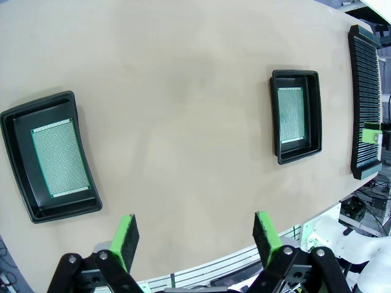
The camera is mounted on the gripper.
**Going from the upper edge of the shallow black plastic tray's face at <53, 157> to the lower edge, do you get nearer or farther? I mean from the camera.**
Farther.

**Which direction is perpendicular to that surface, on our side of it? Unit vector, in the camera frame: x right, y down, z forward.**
(0.33, 0.17, -0.93)

